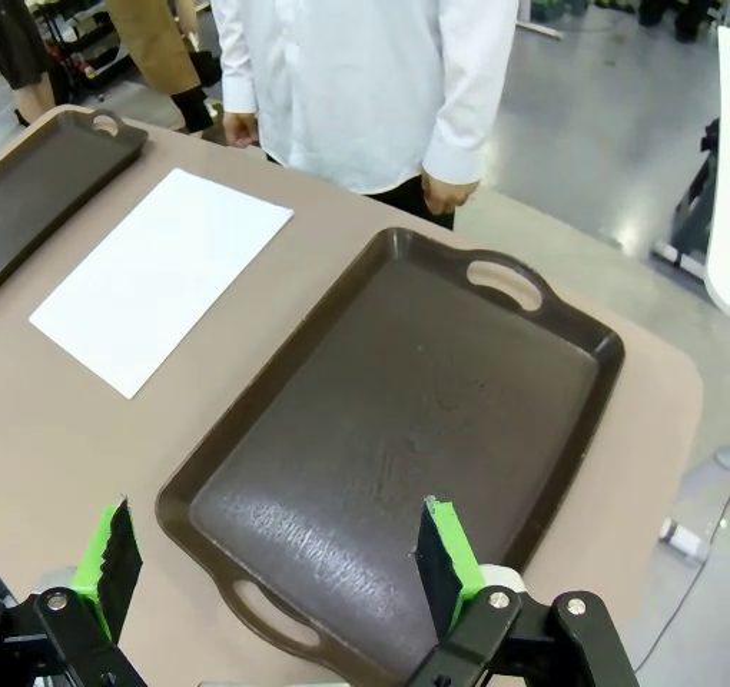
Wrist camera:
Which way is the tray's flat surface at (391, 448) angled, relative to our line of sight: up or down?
up
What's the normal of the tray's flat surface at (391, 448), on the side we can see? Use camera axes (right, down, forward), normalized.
x=-0.05, y=-0.52, z=-0.85
